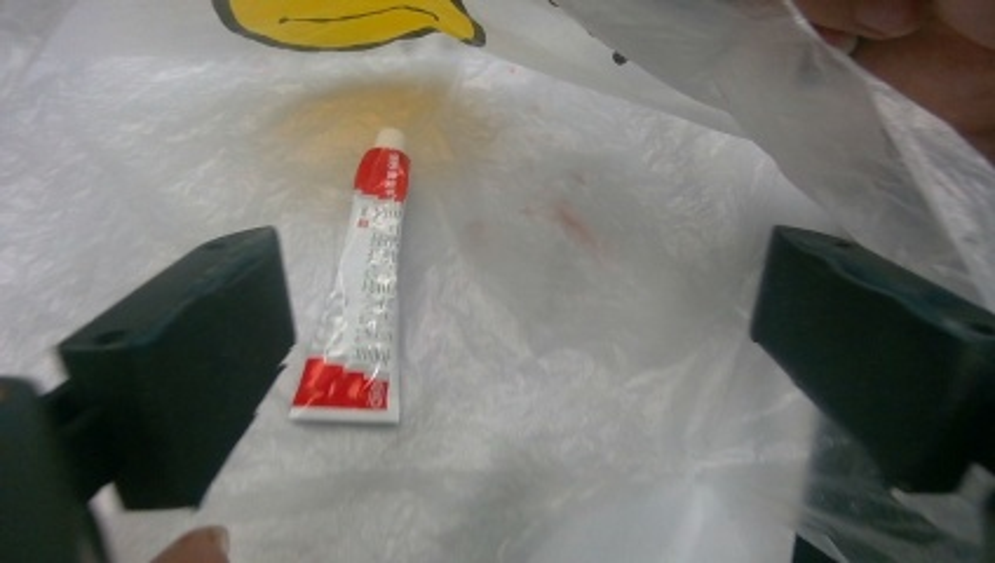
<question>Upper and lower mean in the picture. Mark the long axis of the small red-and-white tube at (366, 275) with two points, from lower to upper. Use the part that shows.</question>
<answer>(342, 425) and (390, 126)</answer>
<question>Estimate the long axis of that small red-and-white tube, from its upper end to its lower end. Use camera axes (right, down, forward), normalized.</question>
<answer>(0.01, 0.84, -0.54)</answer>
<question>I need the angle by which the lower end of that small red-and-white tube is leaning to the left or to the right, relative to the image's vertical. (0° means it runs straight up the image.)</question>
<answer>9 degrees left</answer>
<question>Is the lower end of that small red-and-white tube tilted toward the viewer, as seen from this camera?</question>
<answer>yes</answer>
